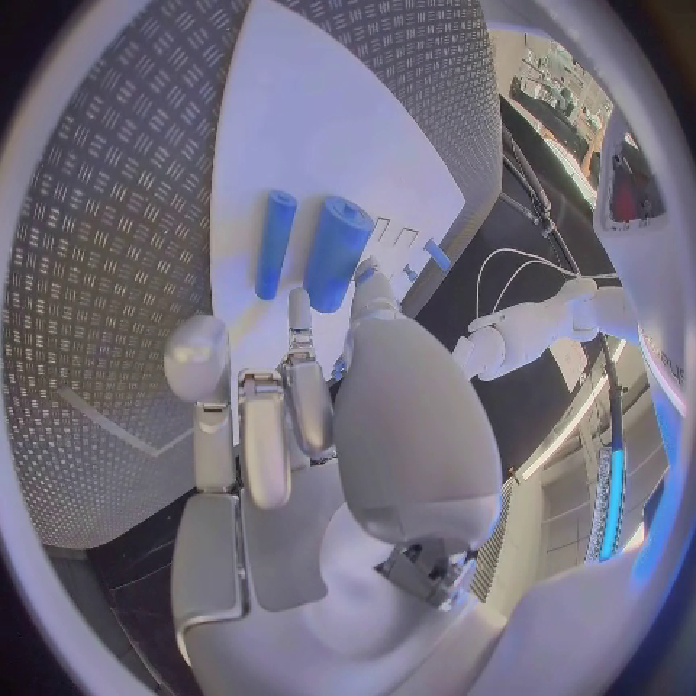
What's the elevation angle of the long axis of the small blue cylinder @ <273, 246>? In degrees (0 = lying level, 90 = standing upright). 2°.
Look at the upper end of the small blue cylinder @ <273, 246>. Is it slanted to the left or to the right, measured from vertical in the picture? Right.
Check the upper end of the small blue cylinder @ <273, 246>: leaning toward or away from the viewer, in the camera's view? Toward.
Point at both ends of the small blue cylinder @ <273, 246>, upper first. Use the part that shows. <285, 192> and <264, 299>
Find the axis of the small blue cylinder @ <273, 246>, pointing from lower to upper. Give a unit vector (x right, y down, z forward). (0.43, -0.60, -0.67)
